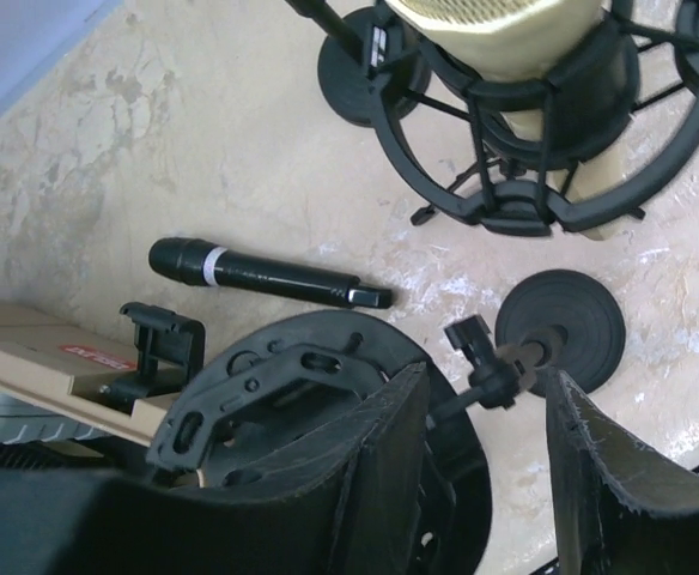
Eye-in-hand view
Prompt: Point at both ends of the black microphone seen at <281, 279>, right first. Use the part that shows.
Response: <392, 302> and <149, 253>

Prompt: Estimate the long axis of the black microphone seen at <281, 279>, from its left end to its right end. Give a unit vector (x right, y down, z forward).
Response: (0.90, 0.19, -0.40)

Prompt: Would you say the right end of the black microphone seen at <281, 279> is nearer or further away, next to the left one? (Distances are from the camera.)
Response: nearer

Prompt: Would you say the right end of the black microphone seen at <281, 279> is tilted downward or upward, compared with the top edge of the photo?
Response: downward

